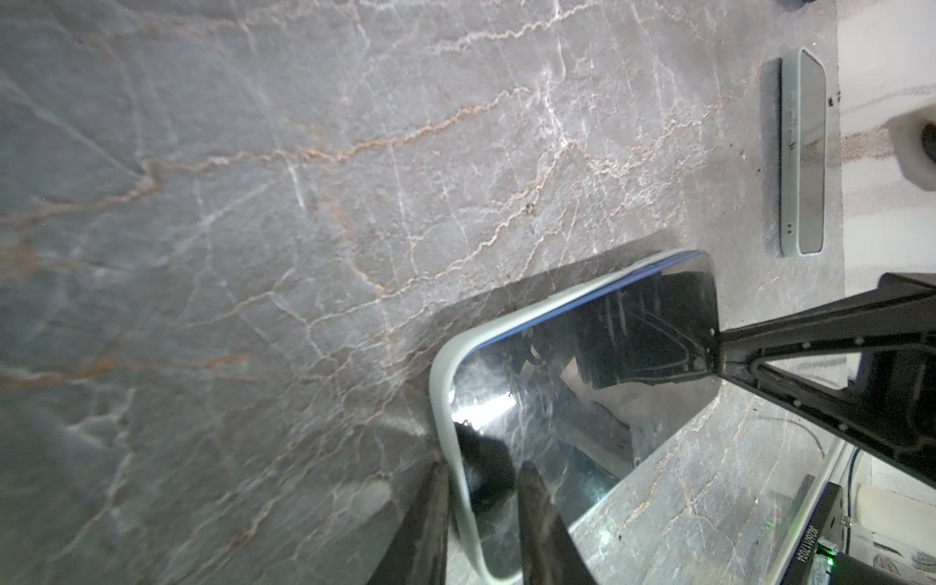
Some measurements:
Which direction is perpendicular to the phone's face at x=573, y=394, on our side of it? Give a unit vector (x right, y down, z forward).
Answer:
x=0.48, y=0.05, z=-0.87
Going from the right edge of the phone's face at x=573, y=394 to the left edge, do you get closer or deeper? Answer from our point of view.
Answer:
closer
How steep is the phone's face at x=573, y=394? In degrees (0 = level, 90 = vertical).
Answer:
3°
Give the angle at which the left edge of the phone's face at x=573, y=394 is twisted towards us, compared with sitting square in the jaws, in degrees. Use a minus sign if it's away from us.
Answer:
30
